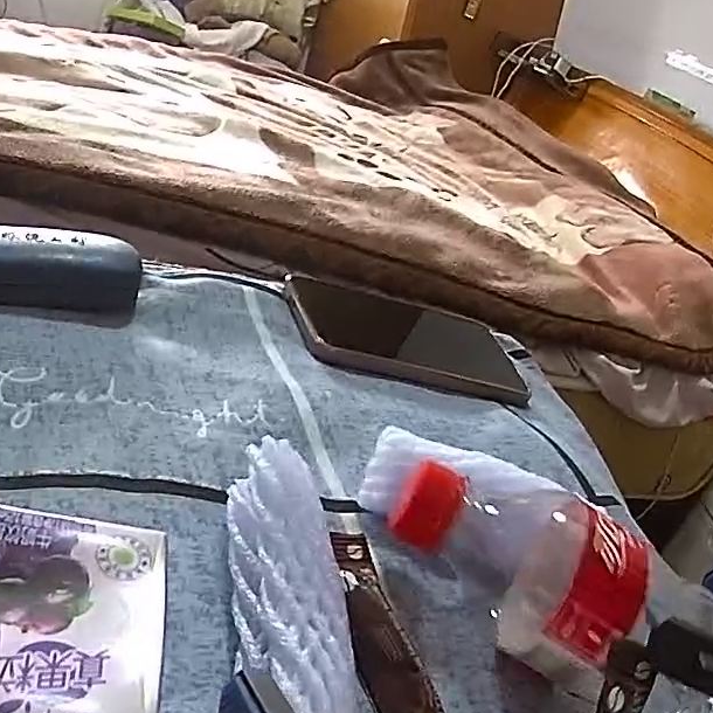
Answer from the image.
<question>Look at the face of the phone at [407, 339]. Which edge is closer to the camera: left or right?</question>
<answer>The left edge.</answer>
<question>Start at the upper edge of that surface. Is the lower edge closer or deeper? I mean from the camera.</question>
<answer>Closer.</answer>
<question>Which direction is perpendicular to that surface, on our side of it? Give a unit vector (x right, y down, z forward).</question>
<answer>x=0.41, y=-0.78, z=-0.47</answer>
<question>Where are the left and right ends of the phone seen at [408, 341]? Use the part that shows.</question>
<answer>[281, 304] and [533, 384]</answer>
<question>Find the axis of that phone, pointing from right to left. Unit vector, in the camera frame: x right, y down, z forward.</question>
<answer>x=-0.89, y=-0.22, z=-0.41</answer>
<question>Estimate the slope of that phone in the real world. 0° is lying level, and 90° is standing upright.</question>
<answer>1 degree.</answer>
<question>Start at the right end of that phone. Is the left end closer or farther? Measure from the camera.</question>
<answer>Closer.</answer>
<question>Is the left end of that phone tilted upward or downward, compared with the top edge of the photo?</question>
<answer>Upward.</answer>
